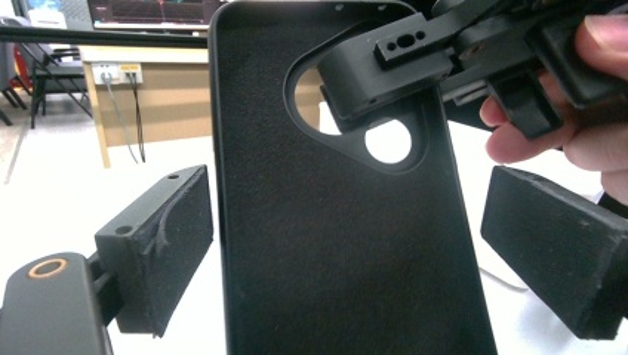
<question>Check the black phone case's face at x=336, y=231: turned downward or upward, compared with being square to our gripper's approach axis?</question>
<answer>Up</answer>
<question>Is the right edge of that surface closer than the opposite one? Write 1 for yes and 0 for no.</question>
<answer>0</answer>
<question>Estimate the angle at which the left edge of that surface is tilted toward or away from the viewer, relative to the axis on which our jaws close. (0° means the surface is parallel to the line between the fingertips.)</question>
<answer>7° toward</answer>
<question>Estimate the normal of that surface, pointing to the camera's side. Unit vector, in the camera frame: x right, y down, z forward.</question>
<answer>(0.11, -0.28, -0.95)</answer>
